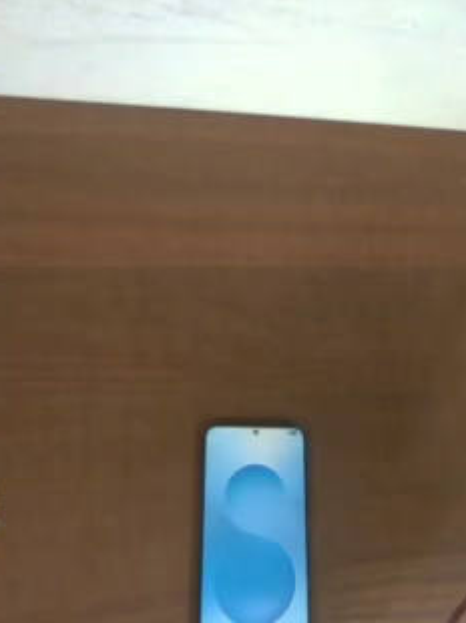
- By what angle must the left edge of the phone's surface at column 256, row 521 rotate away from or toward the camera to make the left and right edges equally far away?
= Turn it away from the camera by 11°
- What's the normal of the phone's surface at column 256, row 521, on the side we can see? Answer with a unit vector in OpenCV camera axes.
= (0.16, -0.31, -0.94)
